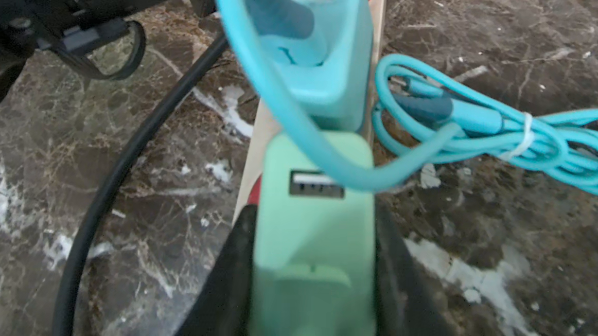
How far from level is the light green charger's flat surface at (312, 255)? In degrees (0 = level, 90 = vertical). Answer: 8 degrees.
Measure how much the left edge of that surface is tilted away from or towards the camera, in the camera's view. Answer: 1 degree away.
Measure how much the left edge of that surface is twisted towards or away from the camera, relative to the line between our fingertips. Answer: 1 degree away.
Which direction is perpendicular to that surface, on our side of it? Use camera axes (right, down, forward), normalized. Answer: x=-0.05, y=0.03, z=-1.00
